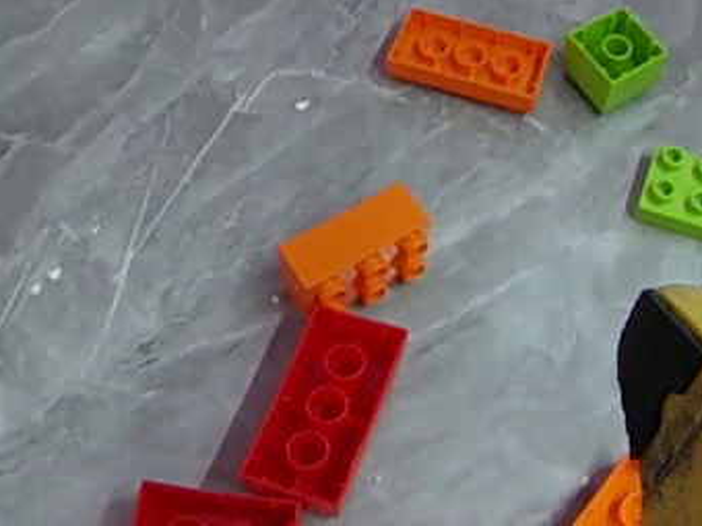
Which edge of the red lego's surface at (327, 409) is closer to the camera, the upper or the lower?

lower

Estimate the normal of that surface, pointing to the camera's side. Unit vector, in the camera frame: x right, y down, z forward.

[-0.04, -0.46, -0.89]

